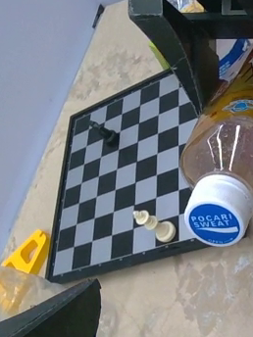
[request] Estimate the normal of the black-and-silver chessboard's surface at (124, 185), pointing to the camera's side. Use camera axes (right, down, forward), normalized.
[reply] x=-0.64, y=-0.47, z=-0.61
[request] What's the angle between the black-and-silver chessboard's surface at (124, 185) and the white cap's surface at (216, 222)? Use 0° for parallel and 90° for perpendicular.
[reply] 59°
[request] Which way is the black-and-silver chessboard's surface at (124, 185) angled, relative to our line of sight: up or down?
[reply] Up
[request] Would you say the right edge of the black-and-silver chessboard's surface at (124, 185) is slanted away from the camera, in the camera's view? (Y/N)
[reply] N
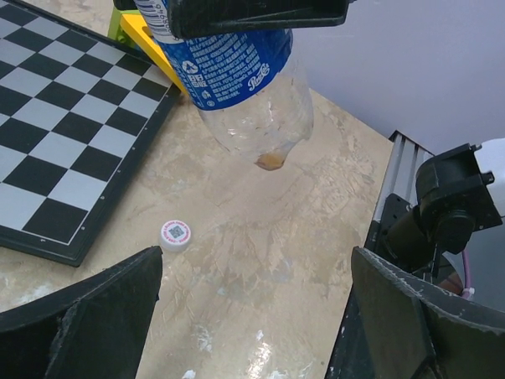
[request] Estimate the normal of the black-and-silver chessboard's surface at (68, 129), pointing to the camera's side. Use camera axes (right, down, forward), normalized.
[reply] x=0.34, y=-0.61, z=-0.71
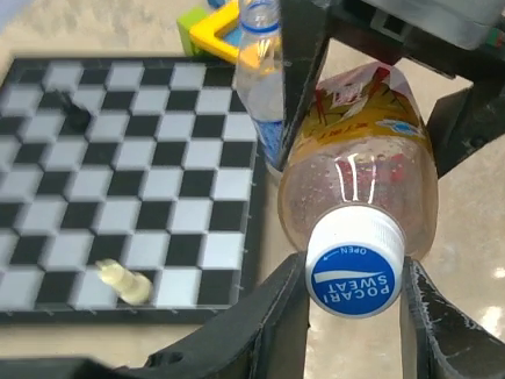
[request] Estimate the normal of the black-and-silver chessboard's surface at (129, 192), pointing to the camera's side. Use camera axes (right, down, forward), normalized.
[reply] x=-0.21, y=-0.48, z=-0.86
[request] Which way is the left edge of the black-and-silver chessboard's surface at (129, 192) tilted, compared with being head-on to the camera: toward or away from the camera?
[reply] Away
